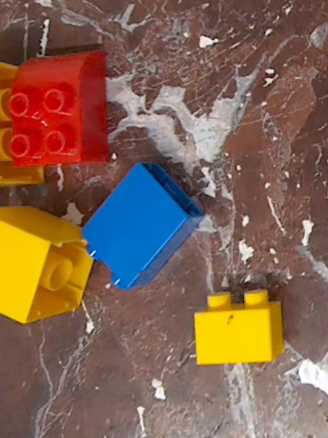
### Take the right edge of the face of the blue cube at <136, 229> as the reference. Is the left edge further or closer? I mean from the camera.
Further.

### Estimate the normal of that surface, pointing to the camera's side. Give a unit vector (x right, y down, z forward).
[-0.49, 0.04, -0.87]

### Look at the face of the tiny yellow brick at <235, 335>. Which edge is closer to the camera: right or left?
Right.

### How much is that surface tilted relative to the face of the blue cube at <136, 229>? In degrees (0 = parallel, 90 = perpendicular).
0 deg.

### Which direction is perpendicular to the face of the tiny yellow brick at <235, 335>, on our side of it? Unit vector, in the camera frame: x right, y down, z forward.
[-0.49, 0.04, -0.87]

